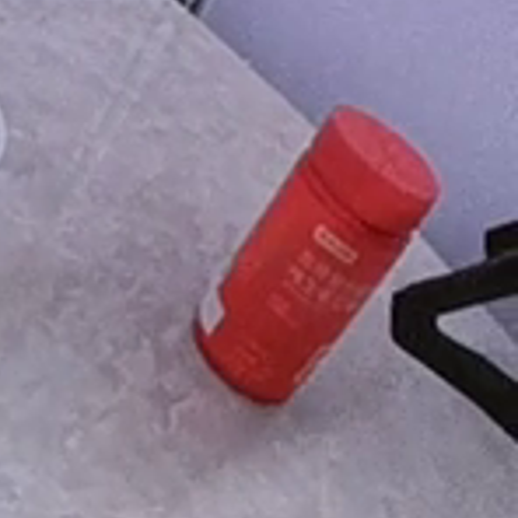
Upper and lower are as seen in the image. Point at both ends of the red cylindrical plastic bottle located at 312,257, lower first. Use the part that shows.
223,378 and 394,131

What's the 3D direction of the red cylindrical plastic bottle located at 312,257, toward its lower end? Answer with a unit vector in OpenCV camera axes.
(-0.54, 0.73, 0.42)

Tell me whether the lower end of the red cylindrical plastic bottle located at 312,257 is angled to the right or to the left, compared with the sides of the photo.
to the left

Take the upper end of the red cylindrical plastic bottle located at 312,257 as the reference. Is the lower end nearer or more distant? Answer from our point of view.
more distant

